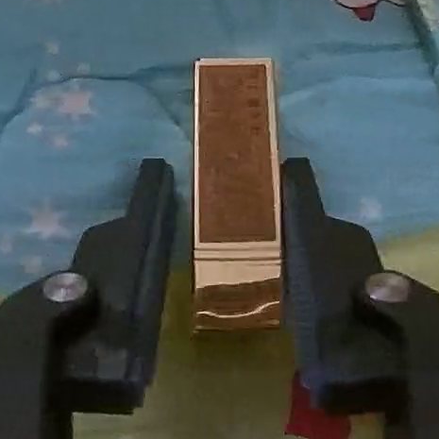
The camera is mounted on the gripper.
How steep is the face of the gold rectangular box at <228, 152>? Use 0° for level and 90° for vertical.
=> 5°
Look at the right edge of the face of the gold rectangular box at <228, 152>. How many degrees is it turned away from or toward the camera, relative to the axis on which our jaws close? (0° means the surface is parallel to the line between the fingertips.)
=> 0°
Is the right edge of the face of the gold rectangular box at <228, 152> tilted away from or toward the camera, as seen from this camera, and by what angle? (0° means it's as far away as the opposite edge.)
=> 1° away
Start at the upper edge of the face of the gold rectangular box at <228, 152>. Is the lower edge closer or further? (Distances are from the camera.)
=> Closer
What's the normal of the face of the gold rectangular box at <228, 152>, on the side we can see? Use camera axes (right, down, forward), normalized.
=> (0.00, -0.26, -0.97)
